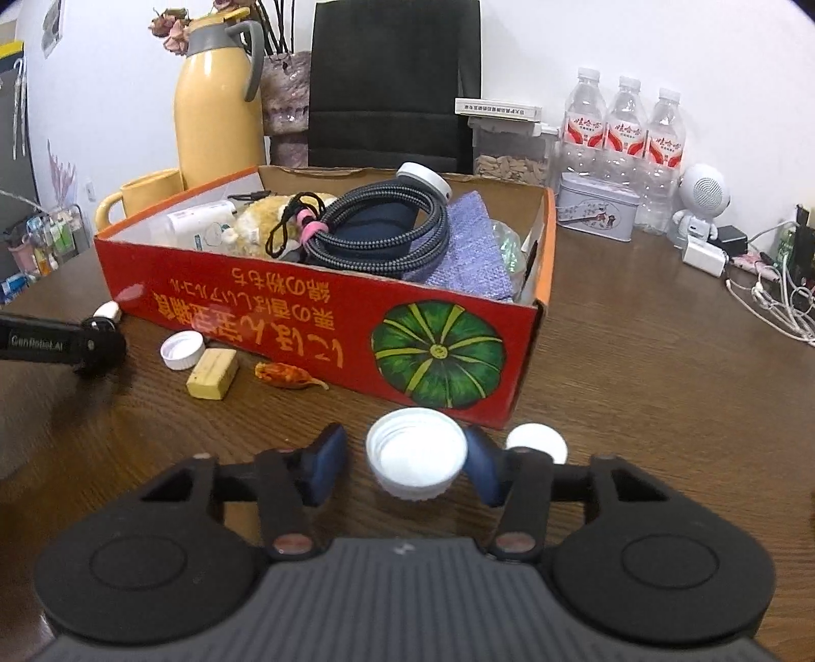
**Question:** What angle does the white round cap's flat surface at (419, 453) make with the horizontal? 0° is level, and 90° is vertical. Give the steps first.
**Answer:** Normal (right, down, forward): (-0.09, -0.77, -0.63)
Up: (0.02, -0.82, -0.57)
Result: 8°

